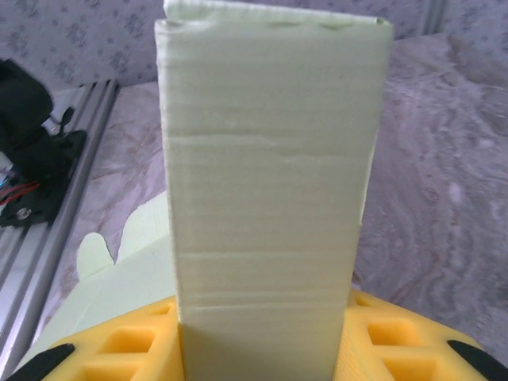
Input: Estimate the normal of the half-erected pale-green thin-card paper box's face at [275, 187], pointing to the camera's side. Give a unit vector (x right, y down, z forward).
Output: (0.06, 0.36, -0.93)
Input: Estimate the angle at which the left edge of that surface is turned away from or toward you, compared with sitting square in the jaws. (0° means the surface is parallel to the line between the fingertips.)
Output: 3 deg toward
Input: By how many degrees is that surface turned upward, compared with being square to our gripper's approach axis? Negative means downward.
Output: 4
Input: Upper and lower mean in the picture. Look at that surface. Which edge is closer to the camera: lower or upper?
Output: upper
